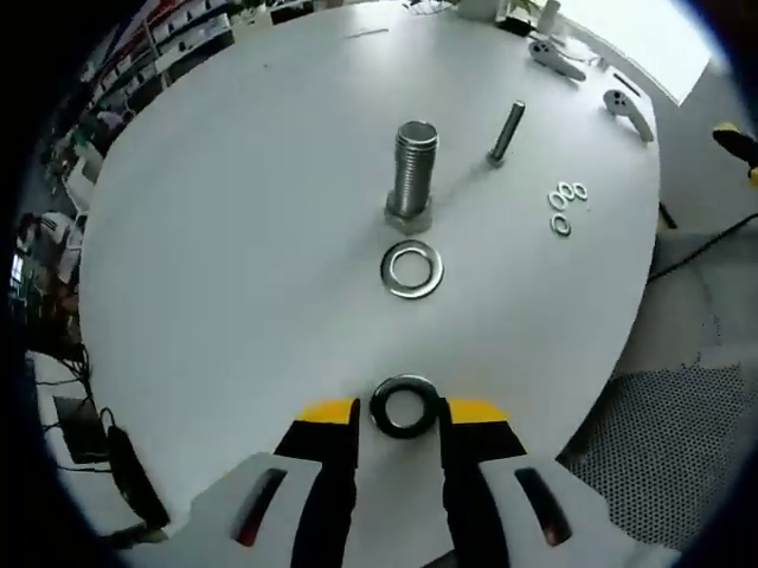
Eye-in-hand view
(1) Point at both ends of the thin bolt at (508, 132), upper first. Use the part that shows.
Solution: (522, 102) and (493, 162)
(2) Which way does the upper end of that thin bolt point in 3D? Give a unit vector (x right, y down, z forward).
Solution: (-0.05, -0.26, -0.96)
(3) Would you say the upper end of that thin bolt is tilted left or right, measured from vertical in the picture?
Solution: right
